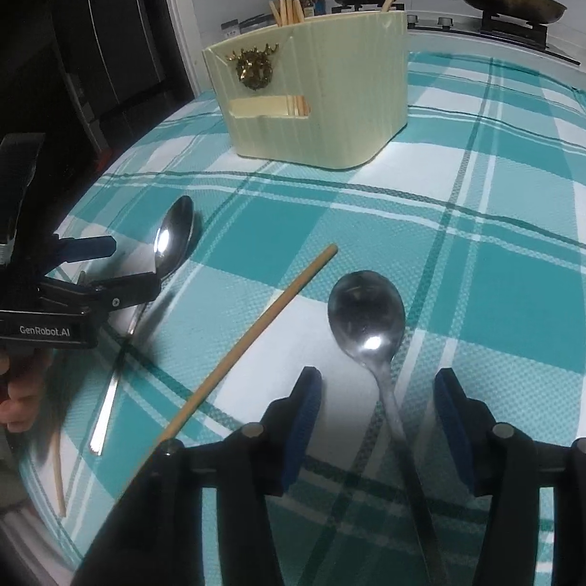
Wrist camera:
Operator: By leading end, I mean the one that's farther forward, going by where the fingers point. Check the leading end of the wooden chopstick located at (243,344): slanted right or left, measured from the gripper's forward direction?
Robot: right
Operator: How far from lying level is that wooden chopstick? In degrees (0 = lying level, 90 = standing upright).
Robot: 1 degree
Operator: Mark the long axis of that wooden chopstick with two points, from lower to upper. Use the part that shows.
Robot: (160,447) and (336,245)
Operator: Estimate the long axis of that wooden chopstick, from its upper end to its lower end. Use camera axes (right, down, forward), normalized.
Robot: (-0.67, 0.70, -0.24)
